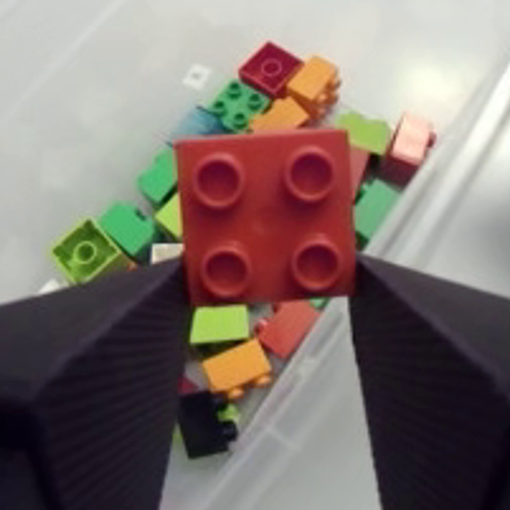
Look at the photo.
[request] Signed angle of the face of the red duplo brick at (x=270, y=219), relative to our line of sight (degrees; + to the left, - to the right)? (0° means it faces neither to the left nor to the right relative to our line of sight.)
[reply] 0
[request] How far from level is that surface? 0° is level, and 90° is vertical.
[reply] 24°
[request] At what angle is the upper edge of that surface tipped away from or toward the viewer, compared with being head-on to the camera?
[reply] toward by 5°
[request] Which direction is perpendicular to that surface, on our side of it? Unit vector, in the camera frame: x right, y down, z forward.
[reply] (-0.03, 0.15, -0.99)
